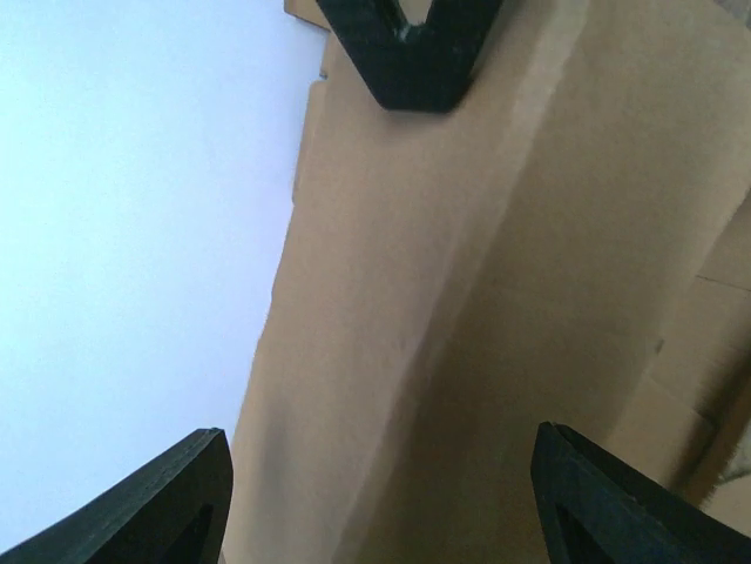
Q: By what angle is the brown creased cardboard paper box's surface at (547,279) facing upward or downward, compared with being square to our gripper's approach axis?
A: 0°.
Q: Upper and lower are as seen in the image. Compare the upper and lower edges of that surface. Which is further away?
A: Lower.
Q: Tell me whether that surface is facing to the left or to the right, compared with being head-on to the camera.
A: Right.
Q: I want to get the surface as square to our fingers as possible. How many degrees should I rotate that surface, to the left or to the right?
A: Turn it left by 19°.
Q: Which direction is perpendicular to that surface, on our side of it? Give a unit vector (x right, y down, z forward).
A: (0.32, 0.39, -0.86)
